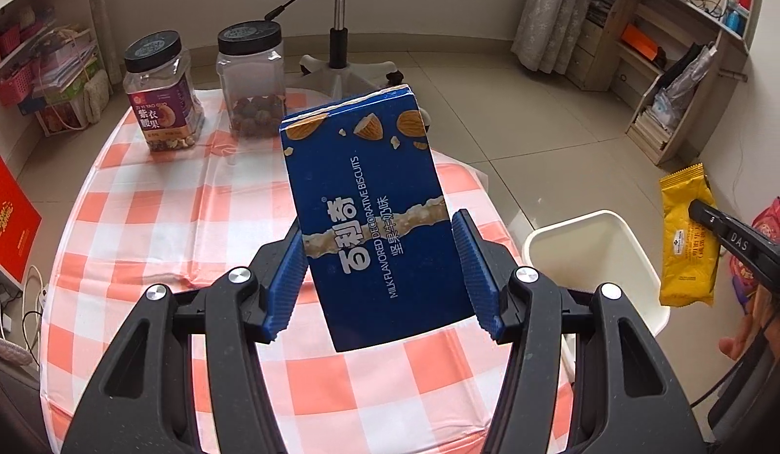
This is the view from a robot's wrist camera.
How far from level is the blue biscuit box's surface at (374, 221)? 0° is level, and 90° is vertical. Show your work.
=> Normal (right, down, forward): (0.02, 0.11, -0.99)
Up: (0.11, -0.55, -0.83)
Result: 40 deg.
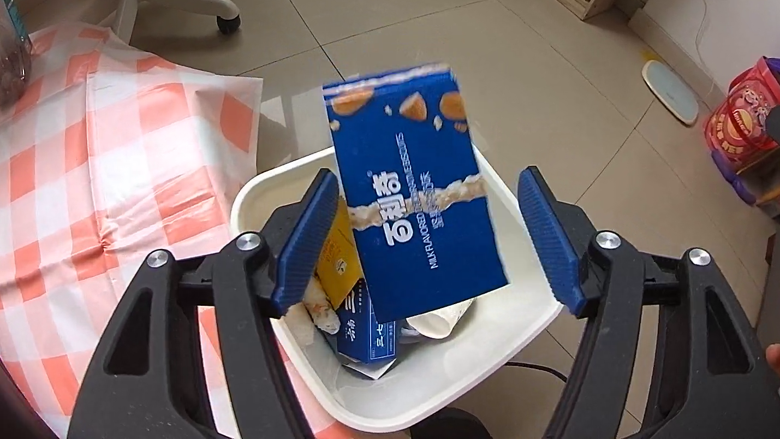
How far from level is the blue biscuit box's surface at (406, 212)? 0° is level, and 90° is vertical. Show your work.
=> Normal (right, down, forward): (0.02, 0.05, -1.00)
Up: (0.14, -0.32, -0.94)
Result: 23 deg.
